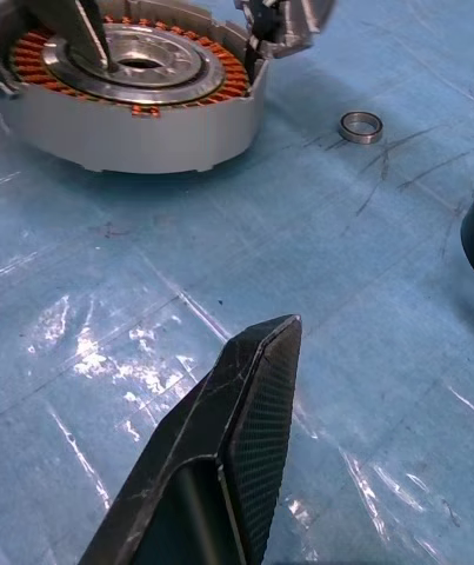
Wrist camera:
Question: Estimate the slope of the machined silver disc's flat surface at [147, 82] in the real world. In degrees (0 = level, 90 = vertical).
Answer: 6°.

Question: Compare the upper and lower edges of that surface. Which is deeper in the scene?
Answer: The upper edge.

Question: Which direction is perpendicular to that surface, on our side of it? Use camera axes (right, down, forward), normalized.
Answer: [0.02, -0.61, -0.79]

